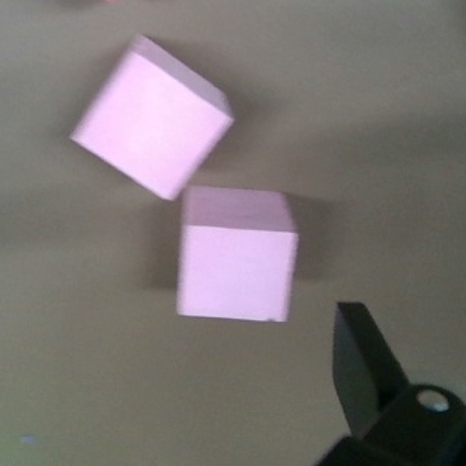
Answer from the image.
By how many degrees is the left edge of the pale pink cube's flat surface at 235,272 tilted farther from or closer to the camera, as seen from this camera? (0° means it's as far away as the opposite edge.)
Closer to the camera by 6 degrees.
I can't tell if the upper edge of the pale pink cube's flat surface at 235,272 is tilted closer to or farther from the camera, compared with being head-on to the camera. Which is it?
Closer to the camera.
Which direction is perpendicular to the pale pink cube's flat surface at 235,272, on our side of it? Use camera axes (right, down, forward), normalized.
[0.09, 0.47, -0.88]
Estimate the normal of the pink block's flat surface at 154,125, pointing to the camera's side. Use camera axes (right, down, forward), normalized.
[0.09, 0.45, -0.89]
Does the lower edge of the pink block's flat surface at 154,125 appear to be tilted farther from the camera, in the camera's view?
Yes.
